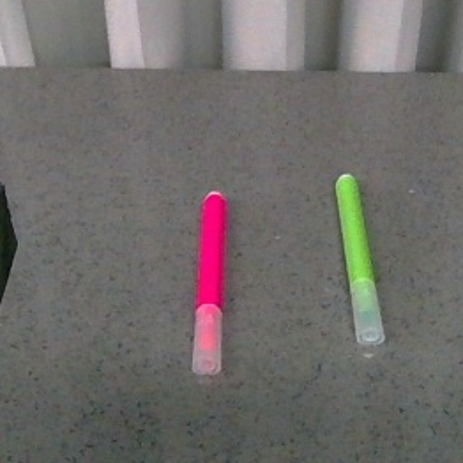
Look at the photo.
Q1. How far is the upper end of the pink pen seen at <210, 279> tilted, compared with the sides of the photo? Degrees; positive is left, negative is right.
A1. -3

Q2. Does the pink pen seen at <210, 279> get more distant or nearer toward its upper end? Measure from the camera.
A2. more distant

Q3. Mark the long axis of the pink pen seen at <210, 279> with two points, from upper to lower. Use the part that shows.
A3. <214, 191> and <205, 374>

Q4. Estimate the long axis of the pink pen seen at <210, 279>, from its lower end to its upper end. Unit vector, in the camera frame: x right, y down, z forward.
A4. x=0.01, y=-0.72, z=0.70

